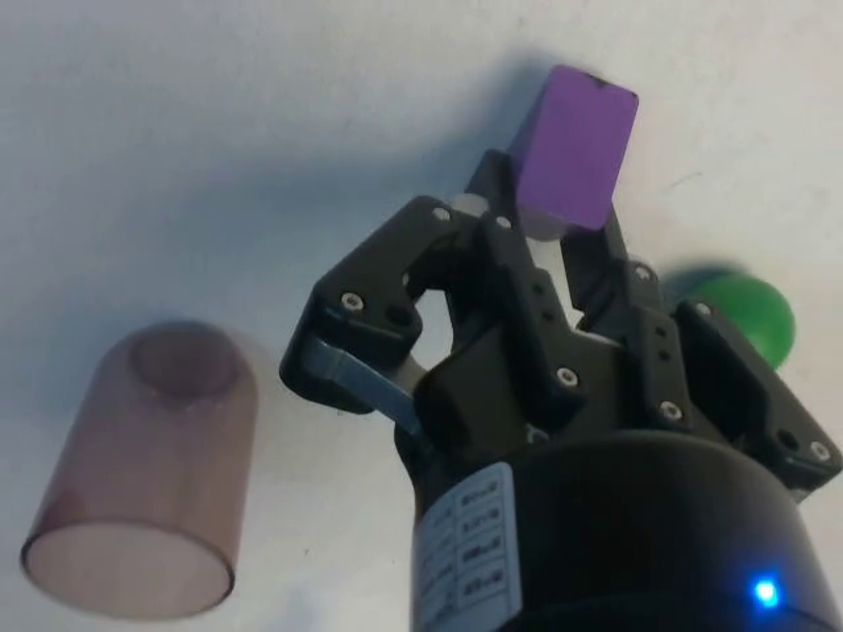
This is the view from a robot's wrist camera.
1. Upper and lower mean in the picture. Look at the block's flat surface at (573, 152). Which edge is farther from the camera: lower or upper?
The upper edge.
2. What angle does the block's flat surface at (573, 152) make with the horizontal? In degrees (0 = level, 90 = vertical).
58°.
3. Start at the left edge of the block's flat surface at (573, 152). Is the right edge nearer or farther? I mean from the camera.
Farther.
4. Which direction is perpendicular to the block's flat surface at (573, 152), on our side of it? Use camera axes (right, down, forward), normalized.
[0.08, -0.25, -0.97]
